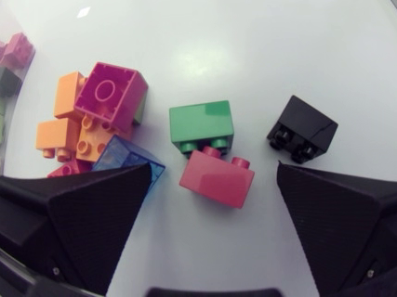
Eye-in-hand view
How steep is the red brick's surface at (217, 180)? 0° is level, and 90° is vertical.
4 degrees
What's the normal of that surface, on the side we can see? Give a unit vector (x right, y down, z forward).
x=-0.10, y=-0.15, z=-0.98
